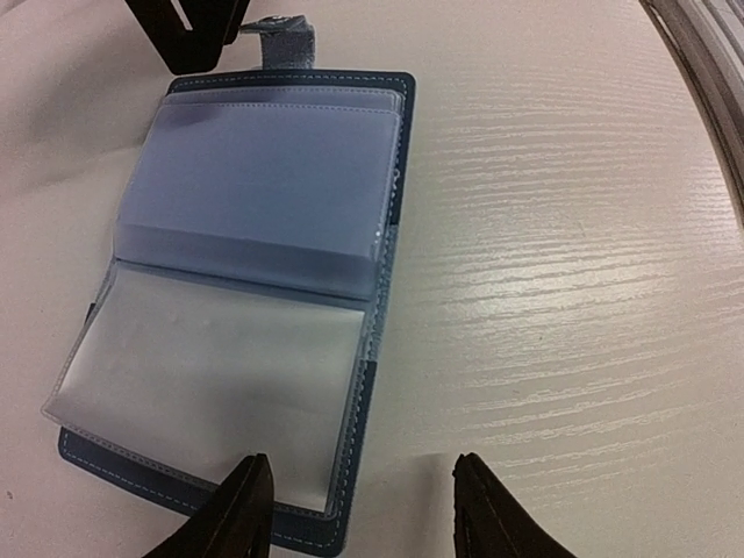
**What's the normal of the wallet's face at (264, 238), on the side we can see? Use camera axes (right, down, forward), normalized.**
(-0.08, -0.17, -0.98)

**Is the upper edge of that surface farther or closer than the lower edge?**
farther

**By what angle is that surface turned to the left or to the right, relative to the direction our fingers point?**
left by 7°

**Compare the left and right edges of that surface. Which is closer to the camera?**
right

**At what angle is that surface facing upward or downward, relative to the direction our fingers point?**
up by 36°

